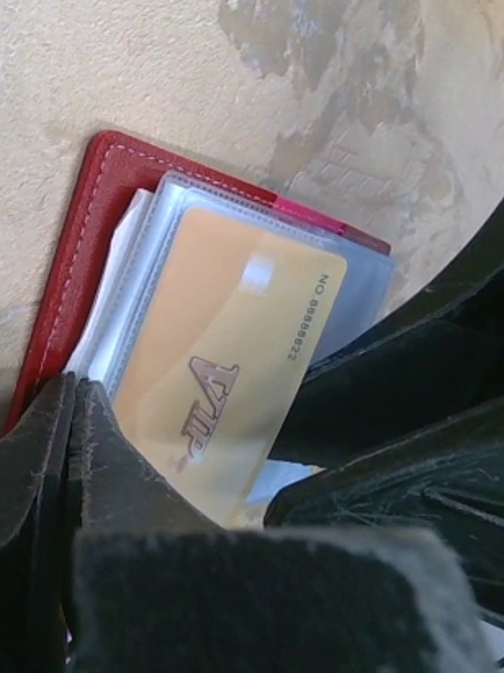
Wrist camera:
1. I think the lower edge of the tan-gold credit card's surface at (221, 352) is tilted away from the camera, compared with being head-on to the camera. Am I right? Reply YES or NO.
YES
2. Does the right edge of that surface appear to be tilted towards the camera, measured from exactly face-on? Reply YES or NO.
NO
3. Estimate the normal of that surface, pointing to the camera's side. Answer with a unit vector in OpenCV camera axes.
(0.54, 0.36, -0.76)
